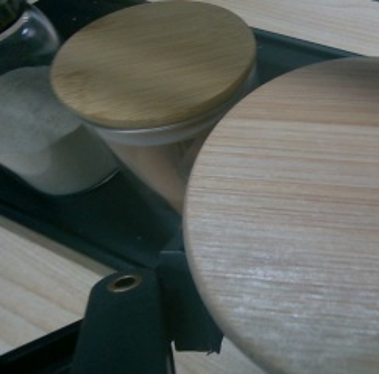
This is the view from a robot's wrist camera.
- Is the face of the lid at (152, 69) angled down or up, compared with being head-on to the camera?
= up
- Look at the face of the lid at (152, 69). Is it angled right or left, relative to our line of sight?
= left
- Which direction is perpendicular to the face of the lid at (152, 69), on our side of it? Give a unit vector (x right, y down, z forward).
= x=-0.31, y=-0.54, z=-0.78
